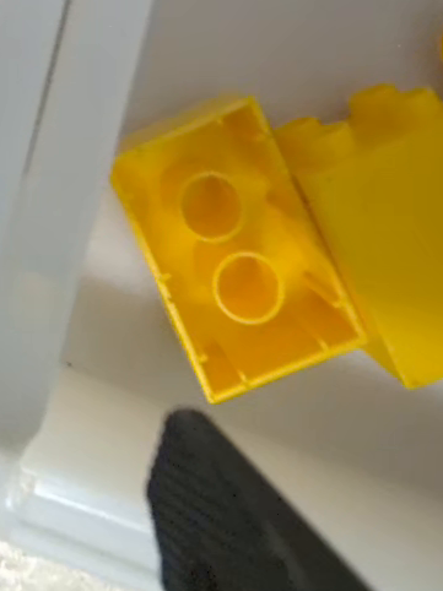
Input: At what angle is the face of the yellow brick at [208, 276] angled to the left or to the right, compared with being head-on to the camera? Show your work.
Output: Normal (right, down, forward): (0.14, 0.26, -0.96)
Result: Right by 8°
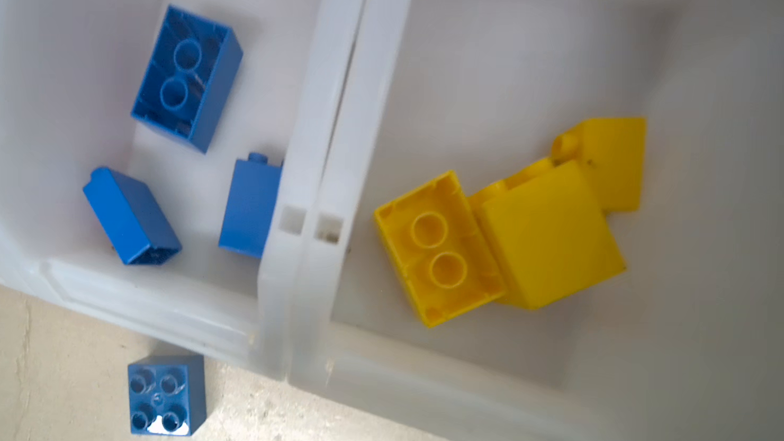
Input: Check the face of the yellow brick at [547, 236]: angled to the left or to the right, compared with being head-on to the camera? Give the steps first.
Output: Normal (right, down, forward): (0.15, -0.11, -0.98)
Result: Right
